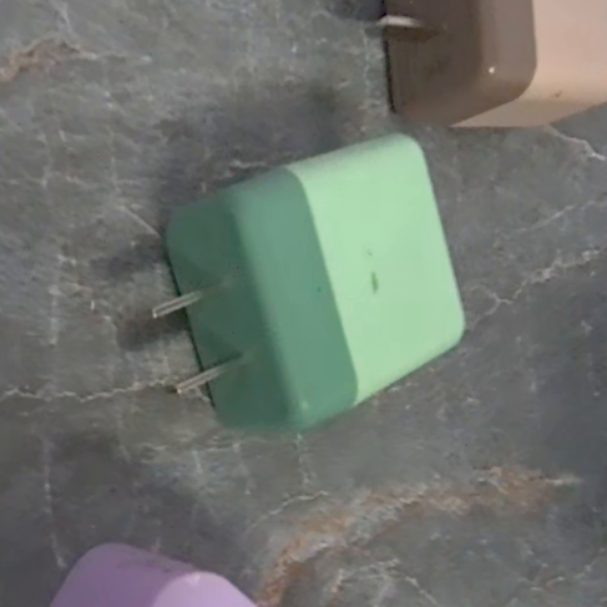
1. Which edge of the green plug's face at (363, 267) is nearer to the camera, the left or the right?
The left edge.
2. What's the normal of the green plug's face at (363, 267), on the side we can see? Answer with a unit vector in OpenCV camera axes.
x=0.65, y=-0.13, z=-0.75
